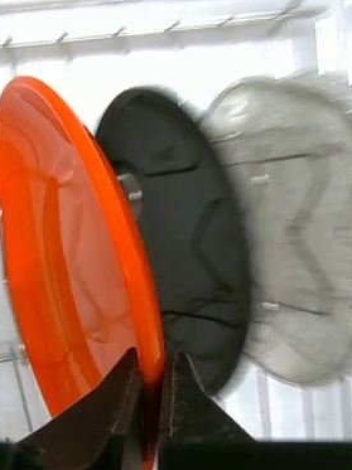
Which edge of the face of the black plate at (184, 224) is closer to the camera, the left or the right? Right.
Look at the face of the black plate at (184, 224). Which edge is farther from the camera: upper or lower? Lower.
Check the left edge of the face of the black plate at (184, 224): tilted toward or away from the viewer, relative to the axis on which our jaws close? Away.
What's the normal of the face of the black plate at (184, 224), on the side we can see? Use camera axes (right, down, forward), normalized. x=-0.81, y=0.17, z=-0.57
